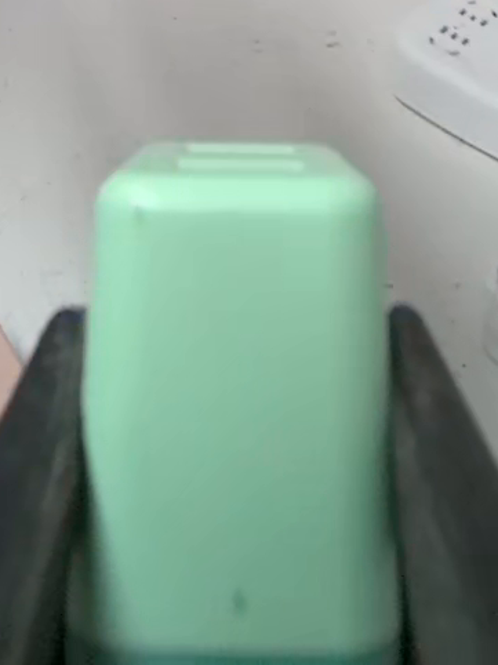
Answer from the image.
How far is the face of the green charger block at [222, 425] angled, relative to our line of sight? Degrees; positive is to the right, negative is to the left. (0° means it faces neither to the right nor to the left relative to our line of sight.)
0

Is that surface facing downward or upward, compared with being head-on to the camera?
down

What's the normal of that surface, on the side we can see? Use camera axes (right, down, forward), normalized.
(0.02, 0.19, -0.98)

